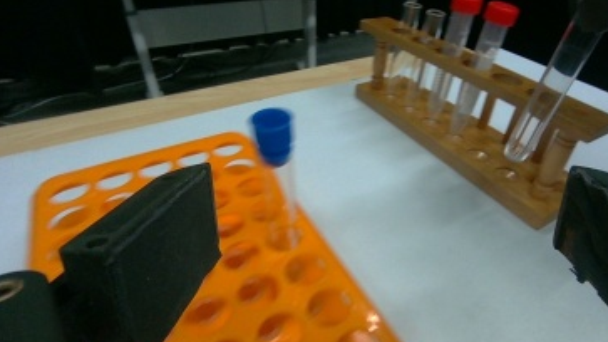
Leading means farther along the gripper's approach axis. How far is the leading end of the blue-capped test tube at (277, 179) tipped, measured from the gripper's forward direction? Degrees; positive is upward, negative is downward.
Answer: -67
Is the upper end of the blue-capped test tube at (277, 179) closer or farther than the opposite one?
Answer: Closer.
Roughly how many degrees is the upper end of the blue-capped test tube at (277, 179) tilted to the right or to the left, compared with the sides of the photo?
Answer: 5° left.
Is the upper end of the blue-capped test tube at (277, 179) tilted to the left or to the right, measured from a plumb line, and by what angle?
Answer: 0°.
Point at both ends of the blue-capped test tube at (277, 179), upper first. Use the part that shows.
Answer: (272, 108) and (283, 250)
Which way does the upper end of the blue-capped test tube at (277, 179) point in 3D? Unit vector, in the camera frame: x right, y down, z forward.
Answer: x=-0.01, y=-0.75, z=-0.67
